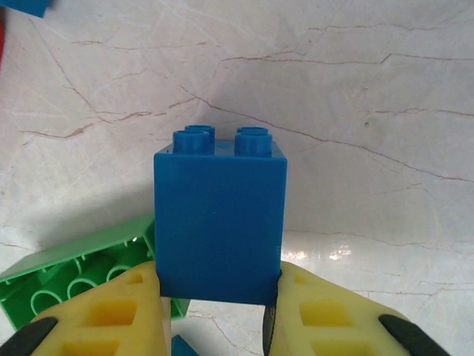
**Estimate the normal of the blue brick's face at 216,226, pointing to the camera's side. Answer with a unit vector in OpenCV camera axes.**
[-0.01, 0.25, -0.97]

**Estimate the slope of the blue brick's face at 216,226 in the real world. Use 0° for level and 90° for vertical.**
4 deg

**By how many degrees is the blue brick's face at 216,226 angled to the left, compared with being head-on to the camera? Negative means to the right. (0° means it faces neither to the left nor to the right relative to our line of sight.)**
5

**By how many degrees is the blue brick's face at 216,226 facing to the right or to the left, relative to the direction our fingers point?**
5 deg to the left

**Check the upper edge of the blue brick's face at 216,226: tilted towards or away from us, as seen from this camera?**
Towards us

